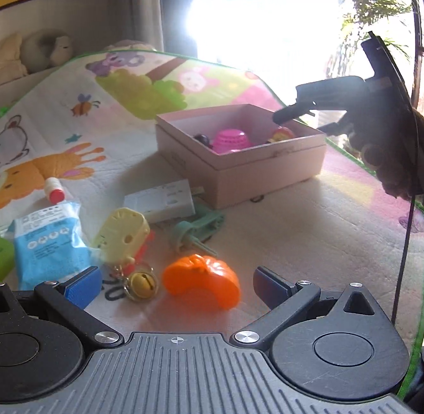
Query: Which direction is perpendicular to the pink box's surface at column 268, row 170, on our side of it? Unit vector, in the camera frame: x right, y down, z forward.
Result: (0.48, 0.53, -0.70)
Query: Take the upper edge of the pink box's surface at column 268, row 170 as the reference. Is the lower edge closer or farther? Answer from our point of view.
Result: farther
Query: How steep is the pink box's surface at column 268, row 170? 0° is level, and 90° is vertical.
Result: 89°
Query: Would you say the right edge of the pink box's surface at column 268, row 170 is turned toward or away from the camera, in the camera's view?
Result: away from the camera
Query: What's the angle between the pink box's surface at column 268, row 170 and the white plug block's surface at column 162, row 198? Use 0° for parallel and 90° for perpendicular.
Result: 90°
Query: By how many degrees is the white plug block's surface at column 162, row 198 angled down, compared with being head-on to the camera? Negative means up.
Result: -53
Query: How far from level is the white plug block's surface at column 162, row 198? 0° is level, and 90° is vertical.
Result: 8°
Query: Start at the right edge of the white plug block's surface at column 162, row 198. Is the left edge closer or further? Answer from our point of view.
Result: further
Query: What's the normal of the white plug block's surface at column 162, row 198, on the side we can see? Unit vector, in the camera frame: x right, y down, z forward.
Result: (-0.09, -0.76, -0.64)
